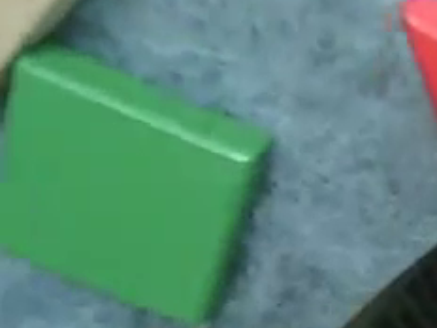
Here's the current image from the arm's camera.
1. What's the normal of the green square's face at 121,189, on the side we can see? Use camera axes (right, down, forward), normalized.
(-0.40, 0.47, -0.79)
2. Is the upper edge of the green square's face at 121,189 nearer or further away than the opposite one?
nearer
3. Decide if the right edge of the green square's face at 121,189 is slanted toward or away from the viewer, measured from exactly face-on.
toward
